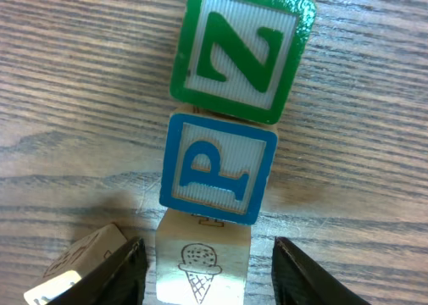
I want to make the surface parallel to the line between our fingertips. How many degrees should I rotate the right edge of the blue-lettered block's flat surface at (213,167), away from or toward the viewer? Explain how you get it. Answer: Normal (right, down, forward): (-0.12, 0.31, -0.94)
Line between the fingertips: (1.00, 0.01, 0.02)
Result: Turn it away from the viewer by 8°.
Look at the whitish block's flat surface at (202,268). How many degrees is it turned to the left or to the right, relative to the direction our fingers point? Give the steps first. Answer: Normal (right, down, forward): (-0.10, 0.29, -0.95)
Fingers: (-0.01, -0.42, 0.91)
Result: Left by 7°.
